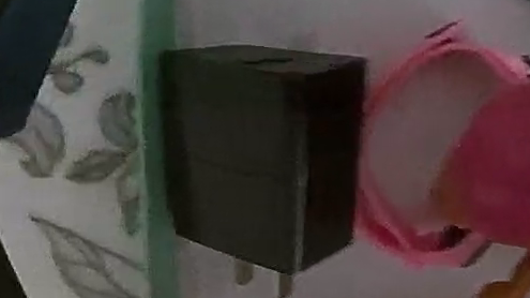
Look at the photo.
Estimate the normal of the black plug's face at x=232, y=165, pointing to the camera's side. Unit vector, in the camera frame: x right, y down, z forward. (-0.60, 0.29, -0.75)
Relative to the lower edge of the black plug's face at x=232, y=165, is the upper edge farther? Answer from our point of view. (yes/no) No.
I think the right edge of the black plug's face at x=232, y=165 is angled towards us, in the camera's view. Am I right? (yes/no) Yes.
